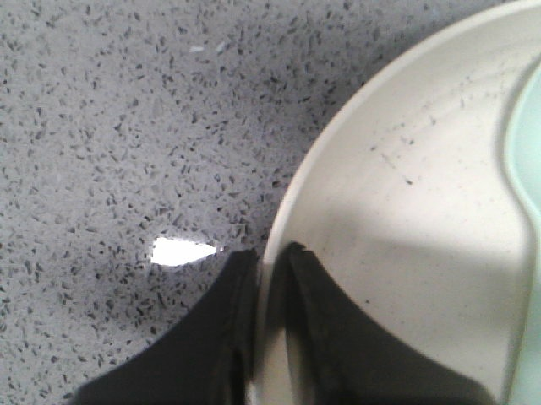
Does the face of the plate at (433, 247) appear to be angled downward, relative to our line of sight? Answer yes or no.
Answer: yes
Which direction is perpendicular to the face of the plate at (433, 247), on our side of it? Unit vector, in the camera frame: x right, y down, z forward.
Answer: (-0.04, 0.09, -1.00)
